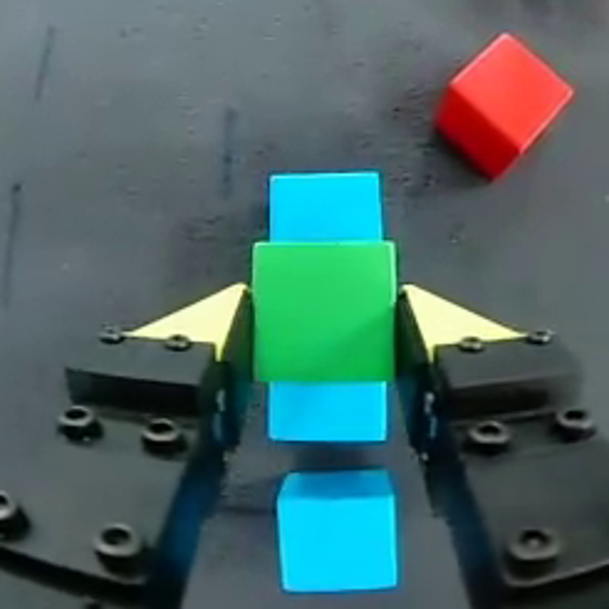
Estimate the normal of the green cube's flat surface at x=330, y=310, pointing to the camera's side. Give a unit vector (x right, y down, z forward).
x=-0.06, y=0.02, z=-1.00
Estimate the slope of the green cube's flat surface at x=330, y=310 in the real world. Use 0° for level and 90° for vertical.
5 deg
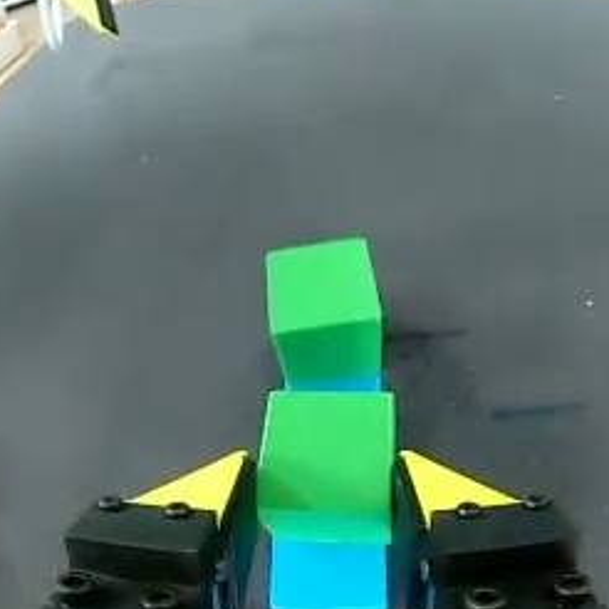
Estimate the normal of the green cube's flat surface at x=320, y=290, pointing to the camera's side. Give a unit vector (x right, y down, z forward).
x=-0.13, y=-0.59, z=-0.80
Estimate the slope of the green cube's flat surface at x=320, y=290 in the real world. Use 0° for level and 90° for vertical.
2 deg
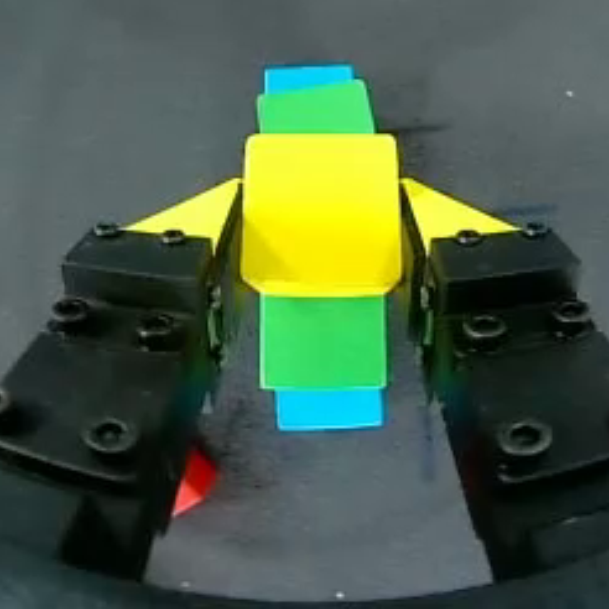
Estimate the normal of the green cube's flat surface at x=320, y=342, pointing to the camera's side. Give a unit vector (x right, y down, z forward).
x=-0.03, y=0.10, z=-0.99
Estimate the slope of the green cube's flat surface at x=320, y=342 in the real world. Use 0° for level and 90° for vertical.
6 deg
